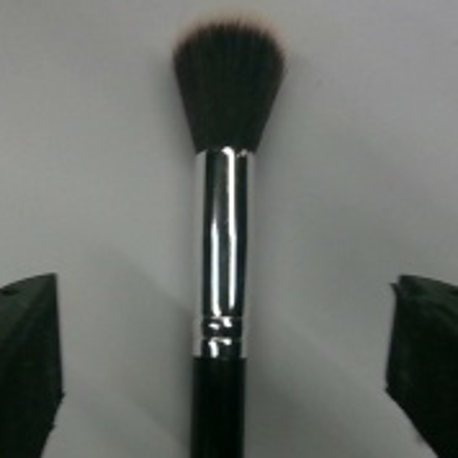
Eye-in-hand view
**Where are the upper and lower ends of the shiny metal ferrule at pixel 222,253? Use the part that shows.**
225,147 and 219,358

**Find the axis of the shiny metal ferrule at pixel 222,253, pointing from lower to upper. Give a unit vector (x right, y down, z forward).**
(0.02, -0.99, 0.17)

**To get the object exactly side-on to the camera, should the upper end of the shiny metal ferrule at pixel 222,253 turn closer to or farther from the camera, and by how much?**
Turn it closer to the camera by 7°

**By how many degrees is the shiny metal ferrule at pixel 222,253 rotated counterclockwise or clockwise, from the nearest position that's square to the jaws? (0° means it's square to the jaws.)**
Clockwise by 2°

